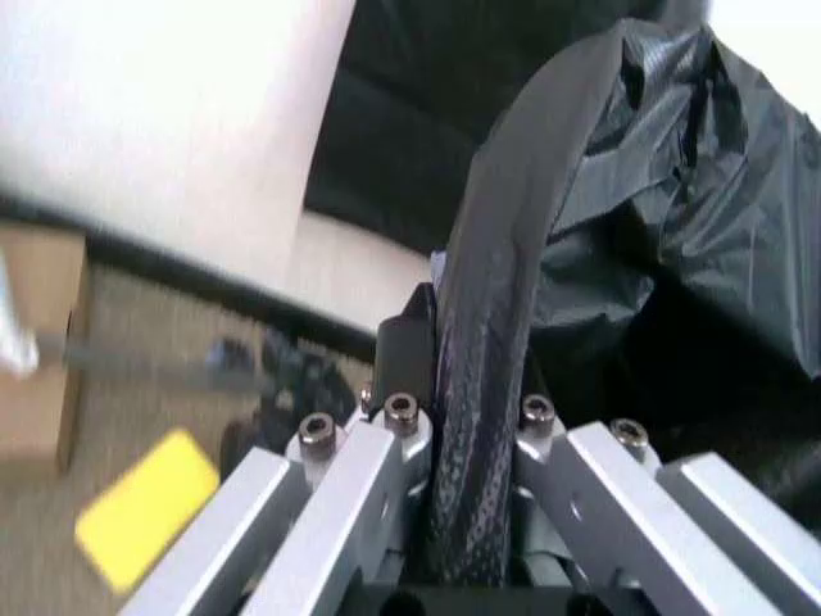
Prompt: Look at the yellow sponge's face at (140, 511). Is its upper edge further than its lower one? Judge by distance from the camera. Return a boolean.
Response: True

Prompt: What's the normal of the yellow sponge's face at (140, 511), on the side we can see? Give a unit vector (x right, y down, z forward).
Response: [0.51, -0.53, -0.68]

